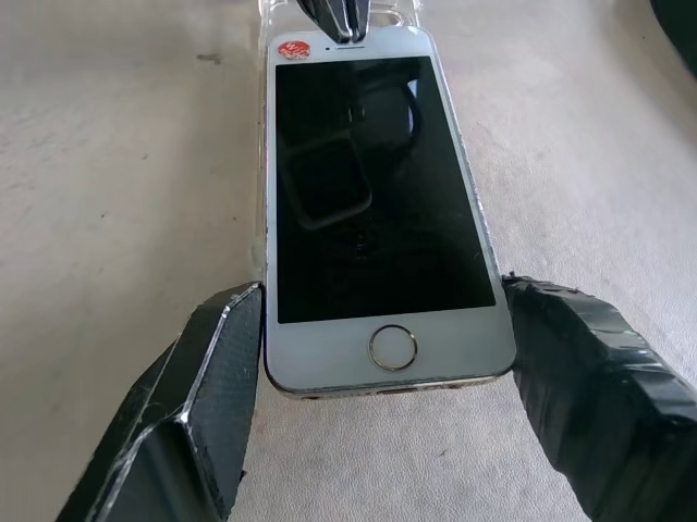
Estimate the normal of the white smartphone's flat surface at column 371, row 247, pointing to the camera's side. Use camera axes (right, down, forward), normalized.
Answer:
(-0.01, -0.46, -0.89)
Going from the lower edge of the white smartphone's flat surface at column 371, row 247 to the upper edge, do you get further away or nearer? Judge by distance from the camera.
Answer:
Further away
